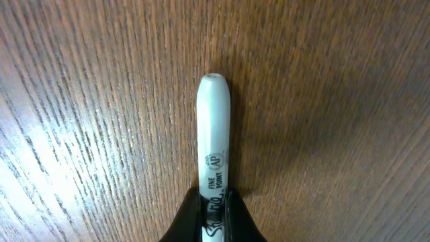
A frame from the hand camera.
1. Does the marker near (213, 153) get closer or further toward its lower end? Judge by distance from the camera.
further
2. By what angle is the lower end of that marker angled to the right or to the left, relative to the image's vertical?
0°
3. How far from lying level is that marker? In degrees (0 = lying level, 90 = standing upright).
7°
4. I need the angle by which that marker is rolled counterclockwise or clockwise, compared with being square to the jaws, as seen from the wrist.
1° CCW
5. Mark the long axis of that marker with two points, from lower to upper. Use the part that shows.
(214, 241) and (213, 73)
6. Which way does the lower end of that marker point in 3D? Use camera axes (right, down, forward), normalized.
x=0.00, y=0.93, z=0.38
